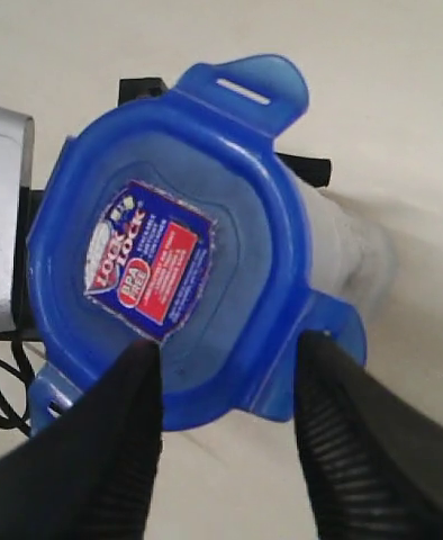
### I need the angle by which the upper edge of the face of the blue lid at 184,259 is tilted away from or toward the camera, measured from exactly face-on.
Toward the camera by 4°.

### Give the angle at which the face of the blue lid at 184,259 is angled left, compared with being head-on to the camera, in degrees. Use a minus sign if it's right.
30

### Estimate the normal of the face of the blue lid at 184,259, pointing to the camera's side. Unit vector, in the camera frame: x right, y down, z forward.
[-0.45, 0.07, -0.89]

